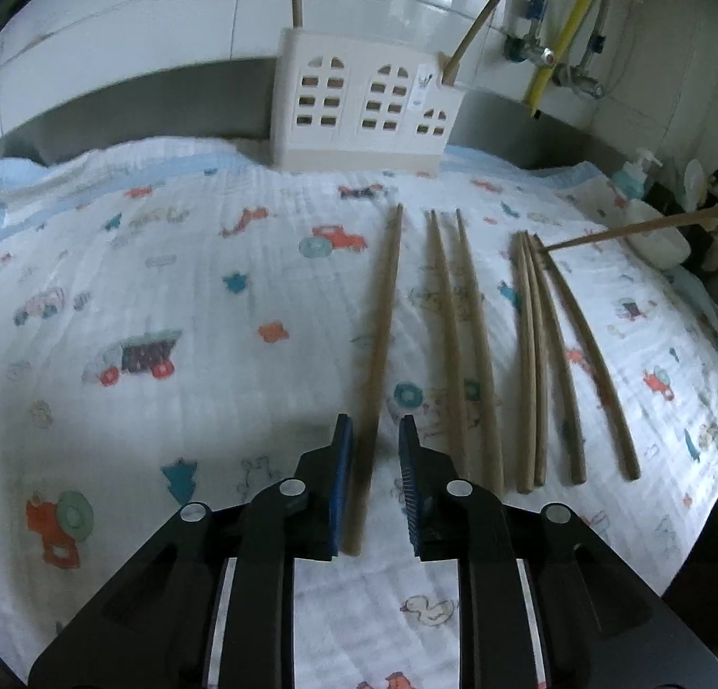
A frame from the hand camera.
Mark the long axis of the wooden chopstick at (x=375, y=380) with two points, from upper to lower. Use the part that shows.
(x=399, y=204) and (x=350, y=554)

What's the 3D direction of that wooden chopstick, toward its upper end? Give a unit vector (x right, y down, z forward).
(0.15, -0.77, 0.61)

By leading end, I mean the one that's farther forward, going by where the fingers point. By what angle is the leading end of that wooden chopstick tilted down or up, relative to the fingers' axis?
Up by 36°.

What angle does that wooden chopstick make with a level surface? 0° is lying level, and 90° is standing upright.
1°.

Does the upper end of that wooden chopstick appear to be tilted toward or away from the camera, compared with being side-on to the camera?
Away.

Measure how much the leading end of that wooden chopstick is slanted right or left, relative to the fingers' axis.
Right by 9°.

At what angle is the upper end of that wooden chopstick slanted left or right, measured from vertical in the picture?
Right by 8°.

